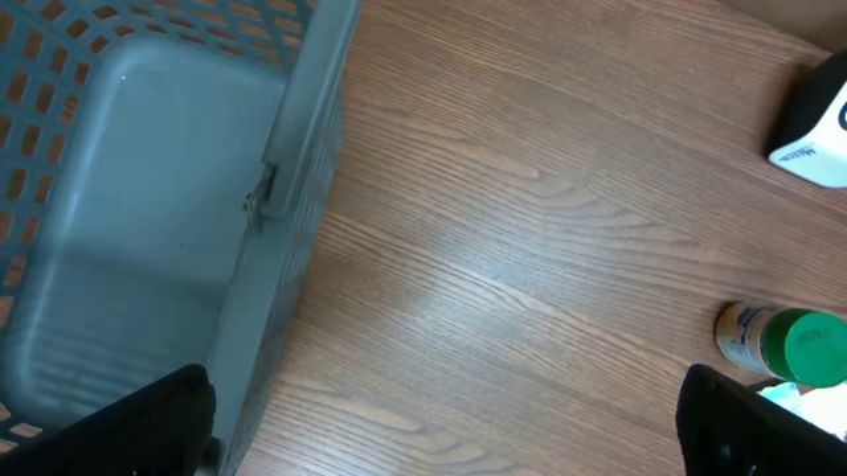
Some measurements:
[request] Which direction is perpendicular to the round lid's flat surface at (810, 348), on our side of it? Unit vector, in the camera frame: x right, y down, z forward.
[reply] x=0.06, y=-0.07, z=-1.00
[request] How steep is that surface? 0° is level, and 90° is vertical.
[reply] 1 degree
